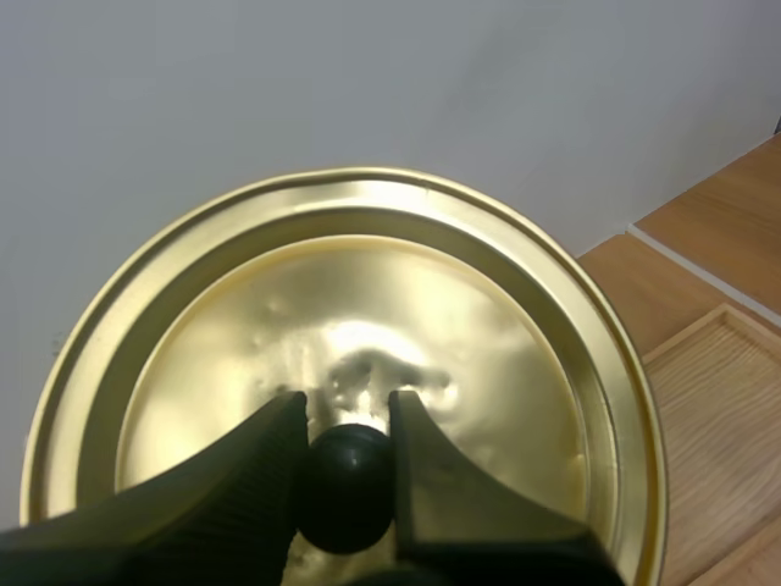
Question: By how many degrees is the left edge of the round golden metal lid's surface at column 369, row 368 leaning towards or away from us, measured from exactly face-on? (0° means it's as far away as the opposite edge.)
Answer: away by 2°

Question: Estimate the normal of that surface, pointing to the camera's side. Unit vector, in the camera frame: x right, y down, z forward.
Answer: [0.00, -0.15, -0.99]

